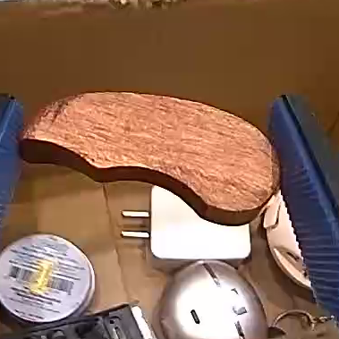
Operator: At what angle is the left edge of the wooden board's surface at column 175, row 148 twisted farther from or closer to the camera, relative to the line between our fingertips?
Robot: 1 deg closer to the camera.
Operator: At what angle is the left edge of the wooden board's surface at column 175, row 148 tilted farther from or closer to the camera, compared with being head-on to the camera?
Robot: 4 deg closer to the camera.
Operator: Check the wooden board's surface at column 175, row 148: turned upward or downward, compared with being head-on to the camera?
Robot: Upward.
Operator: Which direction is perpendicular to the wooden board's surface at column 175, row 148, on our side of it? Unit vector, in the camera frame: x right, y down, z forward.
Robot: (0.06, -0.35, -0.93)
